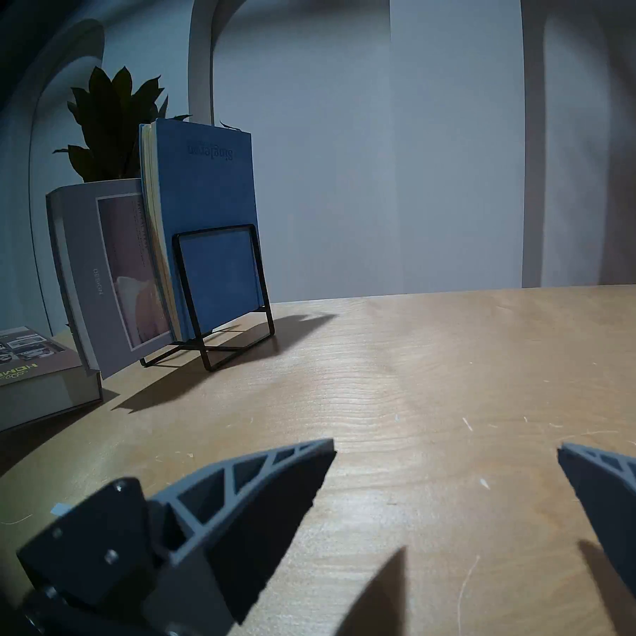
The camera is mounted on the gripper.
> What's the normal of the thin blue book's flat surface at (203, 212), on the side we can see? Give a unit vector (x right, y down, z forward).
x=0.89, y=0.06, z=-0.46
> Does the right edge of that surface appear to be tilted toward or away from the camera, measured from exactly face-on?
Away.
